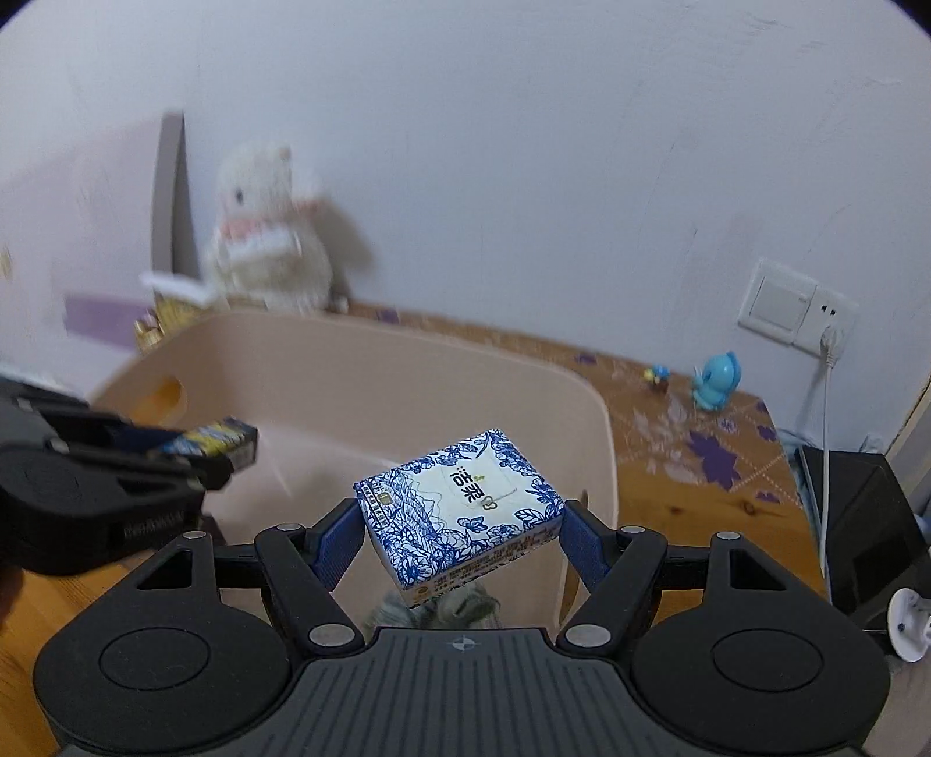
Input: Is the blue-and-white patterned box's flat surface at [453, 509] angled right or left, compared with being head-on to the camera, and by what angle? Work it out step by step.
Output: Normal (right, down, forward): x=-0.01, y=-0.78, z=-0.63
Result: 2 degrees left
